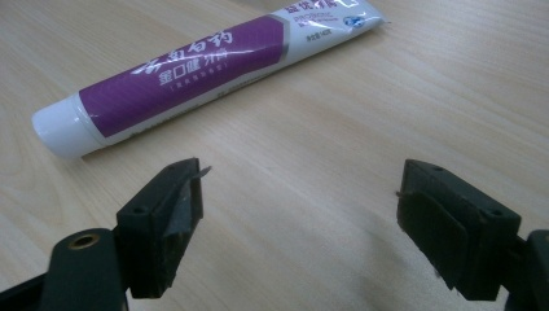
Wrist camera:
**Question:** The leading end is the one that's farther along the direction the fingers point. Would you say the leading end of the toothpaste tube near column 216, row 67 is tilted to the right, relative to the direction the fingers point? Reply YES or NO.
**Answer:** YES

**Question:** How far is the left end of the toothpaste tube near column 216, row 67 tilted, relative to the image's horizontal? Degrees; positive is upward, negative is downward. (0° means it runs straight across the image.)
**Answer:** -22

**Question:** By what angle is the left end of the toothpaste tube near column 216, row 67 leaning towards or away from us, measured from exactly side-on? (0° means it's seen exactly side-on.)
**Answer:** 15 degrees towards

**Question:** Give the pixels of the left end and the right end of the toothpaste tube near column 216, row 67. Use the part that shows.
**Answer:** column 40, row 139 and column 380, row 2

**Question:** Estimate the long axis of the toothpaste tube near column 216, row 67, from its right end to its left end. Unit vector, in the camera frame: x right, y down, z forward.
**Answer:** x=-0.86, y=0.44, z=-0.24

